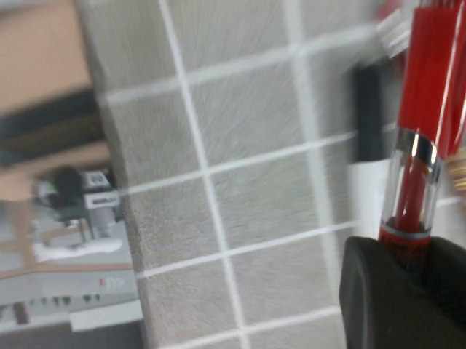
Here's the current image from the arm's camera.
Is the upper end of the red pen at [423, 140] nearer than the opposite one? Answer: yes
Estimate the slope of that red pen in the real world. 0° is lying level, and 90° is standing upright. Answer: 10 deg
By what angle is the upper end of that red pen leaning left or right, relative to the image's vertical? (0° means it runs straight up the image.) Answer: 10 deg right
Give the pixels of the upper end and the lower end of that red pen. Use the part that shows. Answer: [448, 0] and [399, 270]
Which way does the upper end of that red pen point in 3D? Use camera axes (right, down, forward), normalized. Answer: [0.03, -0.95, -0.32]
